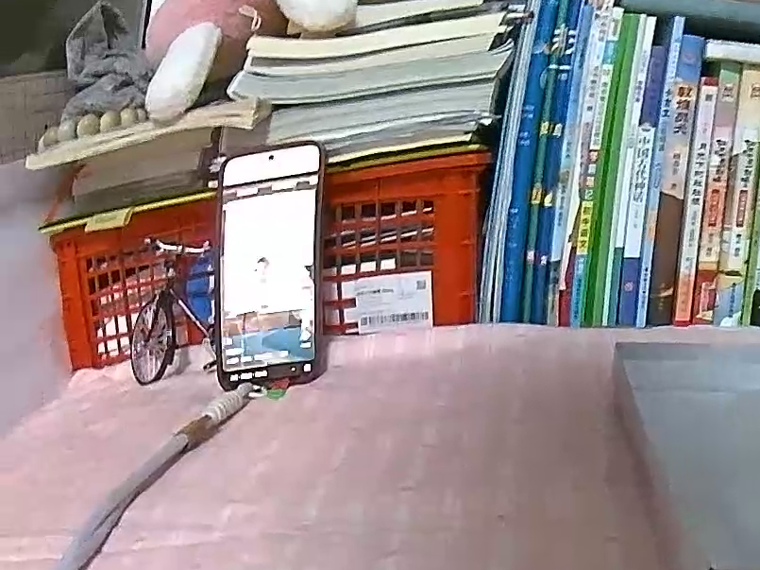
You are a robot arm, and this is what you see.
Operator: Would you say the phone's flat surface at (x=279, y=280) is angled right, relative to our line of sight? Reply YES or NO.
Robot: NO
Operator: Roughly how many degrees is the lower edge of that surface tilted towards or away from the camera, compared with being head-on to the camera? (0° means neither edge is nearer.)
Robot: Towards by 2°
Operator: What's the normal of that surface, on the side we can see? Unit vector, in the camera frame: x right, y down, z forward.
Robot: (-0.15, -0.03, -0.99)
